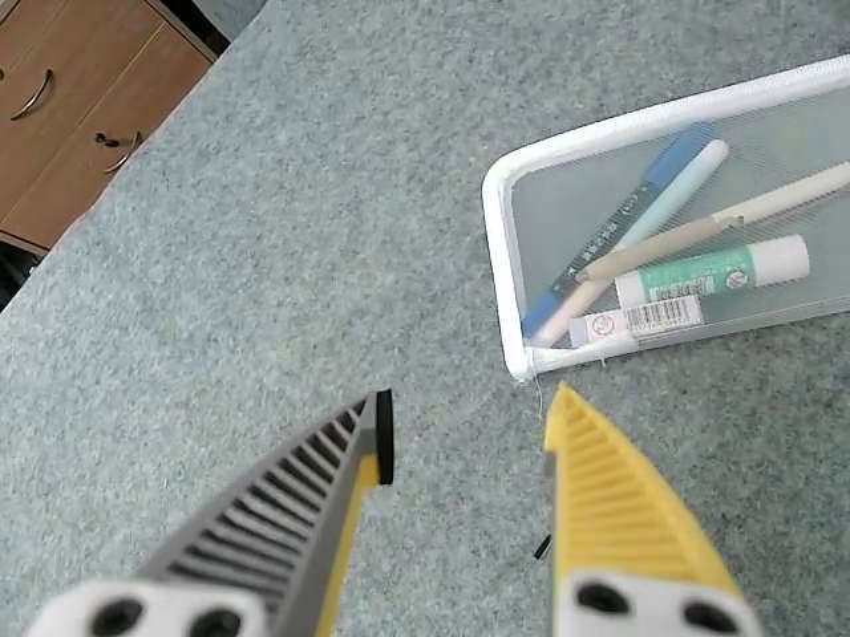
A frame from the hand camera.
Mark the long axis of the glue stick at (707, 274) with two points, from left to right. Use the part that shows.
(617, 291) and (808, 255)
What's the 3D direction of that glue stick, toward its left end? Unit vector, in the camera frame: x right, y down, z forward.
[-0.95, 0.19, 0.25]
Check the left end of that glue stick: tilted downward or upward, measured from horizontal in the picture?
downward
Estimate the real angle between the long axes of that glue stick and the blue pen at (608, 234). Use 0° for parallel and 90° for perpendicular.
40°
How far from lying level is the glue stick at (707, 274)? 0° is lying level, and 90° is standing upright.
4°
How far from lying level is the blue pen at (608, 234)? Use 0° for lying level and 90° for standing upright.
1°
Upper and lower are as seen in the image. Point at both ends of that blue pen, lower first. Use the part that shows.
(521, 333) and (707, 120)
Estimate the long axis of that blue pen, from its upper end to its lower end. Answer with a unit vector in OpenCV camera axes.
[-0.65, 0.76, 0.02]
